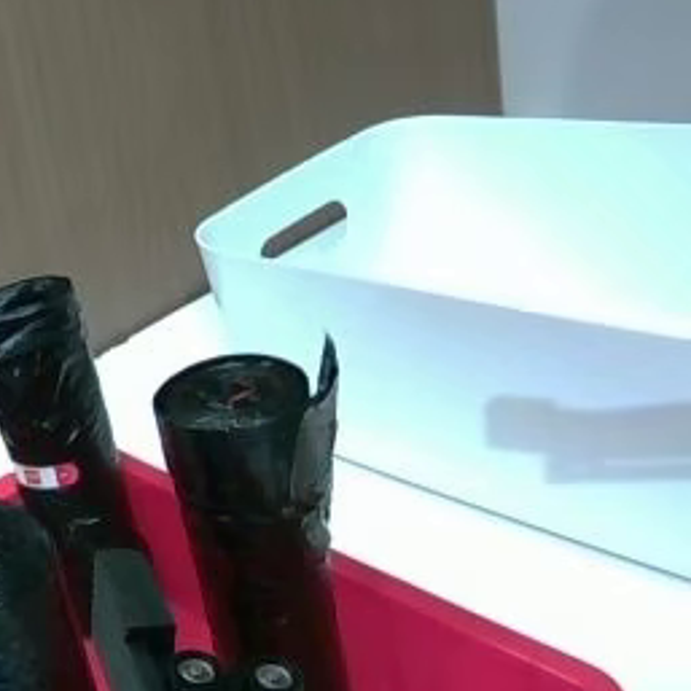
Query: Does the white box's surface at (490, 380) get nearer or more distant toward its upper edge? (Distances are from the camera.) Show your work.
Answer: Normal (right, down, forward): [-0.59, 0.54, -0.61]
Result: Nearer
